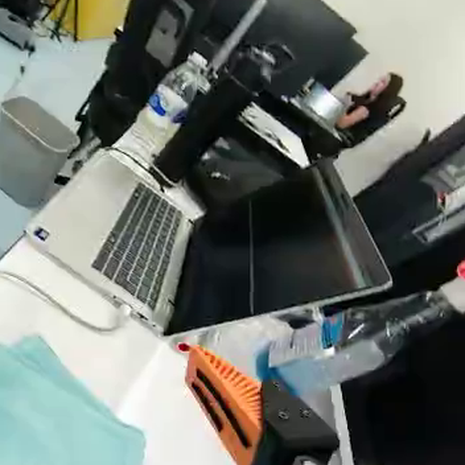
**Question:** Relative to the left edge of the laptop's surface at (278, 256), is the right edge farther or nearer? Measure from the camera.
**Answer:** Nearer.

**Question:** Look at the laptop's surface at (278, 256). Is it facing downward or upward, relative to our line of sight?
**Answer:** Up.

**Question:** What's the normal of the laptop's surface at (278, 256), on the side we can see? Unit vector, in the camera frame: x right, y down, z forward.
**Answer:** (-0.45, -0.77, -0.45)

